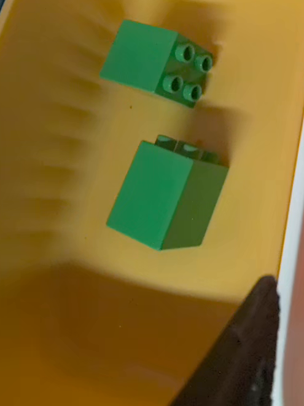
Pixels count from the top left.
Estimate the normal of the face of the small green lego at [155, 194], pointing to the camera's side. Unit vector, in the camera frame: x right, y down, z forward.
[-0.61, -0.07, -0.79]
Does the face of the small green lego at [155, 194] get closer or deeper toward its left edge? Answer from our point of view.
deeper
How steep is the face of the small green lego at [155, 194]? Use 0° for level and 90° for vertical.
1°
